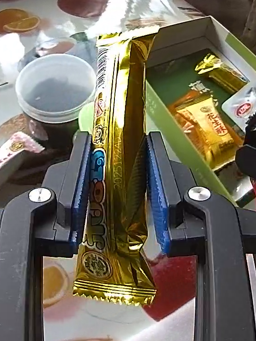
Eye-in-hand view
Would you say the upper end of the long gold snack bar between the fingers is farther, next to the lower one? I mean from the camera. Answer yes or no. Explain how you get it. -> Ends: upper <124, 25>; lower <109, 303>
Axis, lower to upper (right, down, forward): x=0.04, y=-0.99, z=0.12
Result: Yes
